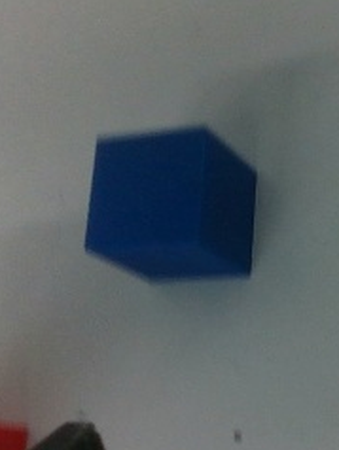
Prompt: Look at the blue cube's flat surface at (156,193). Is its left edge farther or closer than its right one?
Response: farther

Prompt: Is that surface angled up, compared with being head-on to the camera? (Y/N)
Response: Y

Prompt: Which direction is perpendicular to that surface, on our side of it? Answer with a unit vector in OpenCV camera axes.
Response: x=-0.47, y=-0.33, z=-0.82

